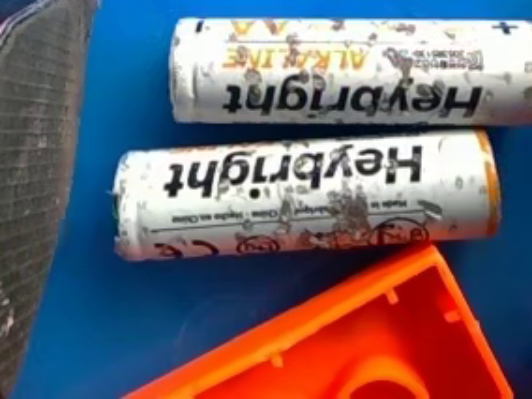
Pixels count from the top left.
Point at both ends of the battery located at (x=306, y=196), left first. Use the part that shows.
(x=113, y=211) and (x=499, y=180)
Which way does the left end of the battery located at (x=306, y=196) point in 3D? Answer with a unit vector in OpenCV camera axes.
x=-1.00, y=0.07, z=0.06
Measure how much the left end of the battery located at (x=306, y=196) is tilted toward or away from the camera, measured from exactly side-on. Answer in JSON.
{"direction": "none", "degrees": 0}
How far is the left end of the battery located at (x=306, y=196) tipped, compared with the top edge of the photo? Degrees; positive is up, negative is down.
-5
